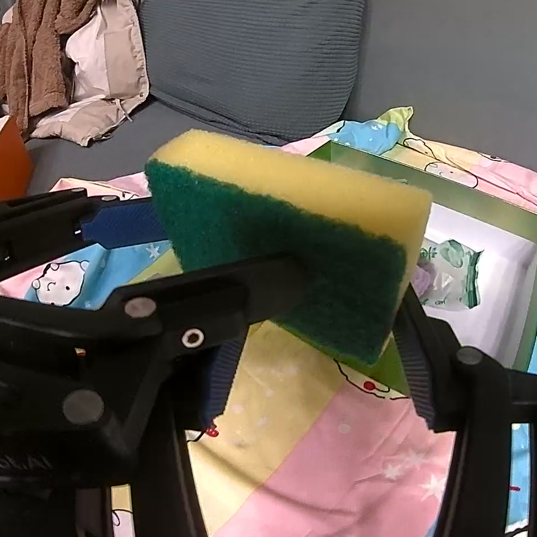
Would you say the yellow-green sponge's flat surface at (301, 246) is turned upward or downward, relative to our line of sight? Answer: down
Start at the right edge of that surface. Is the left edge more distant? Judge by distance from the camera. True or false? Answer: true
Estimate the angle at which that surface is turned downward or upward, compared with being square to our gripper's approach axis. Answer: down by 20 degrees
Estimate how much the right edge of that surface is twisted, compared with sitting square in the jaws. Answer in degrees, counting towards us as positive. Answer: 26
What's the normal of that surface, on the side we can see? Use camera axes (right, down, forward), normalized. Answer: (-0.54, 0.64, -0.54)
